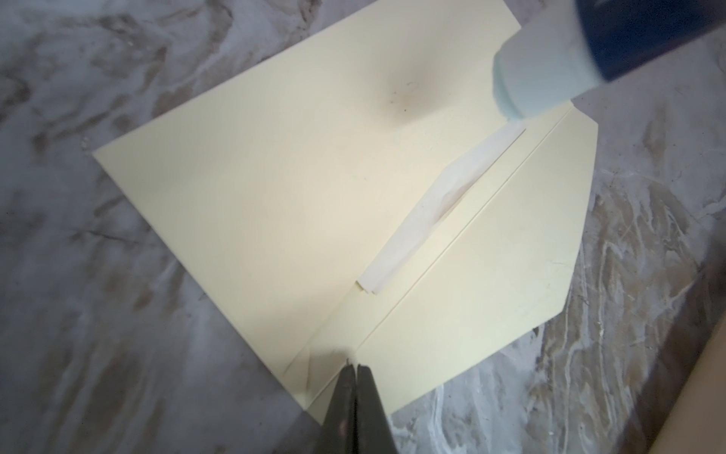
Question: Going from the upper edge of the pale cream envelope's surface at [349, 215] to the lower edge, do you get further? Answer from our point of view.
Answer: No.

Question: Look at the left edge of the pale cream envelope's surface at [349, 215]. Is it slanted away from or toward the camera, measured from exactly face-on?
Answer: Toward the camera.

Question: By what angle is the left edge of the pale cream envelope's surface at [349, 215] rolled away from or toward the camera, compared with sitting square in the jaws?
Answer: Toward the camera by 16°.

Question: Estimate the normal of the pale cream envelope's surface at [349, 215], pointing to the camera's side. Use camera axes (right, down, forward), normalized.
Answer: [0.31, -0.19, -0.93]

